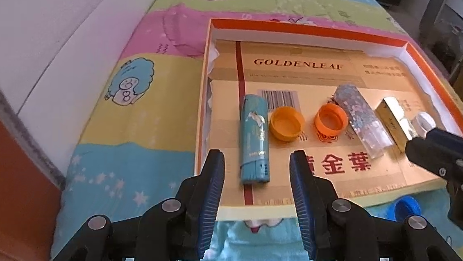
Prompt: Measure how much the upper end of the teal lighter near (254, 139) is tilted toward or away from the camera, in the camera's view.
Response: away from the camera by 32°

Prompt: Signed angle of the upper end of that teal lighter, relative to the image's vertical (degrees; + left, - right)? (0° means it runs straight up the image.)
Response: 0

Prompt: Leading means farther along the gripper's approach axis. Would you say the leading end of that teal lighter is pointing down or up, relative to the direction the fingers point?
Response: up

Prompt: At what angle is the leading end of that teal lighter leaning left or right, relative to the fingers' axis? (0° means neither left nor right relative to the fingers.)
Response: left by 1°

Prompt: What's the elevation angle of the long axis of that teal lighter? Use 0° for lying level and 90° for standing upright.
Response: 5°

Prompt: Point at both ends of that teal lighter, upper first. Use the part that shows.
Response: (254, 94) and (254, 184)

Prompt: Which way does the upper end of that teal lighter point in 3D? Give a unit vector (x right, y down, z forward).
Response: [0.05, -0.84, 0.54]

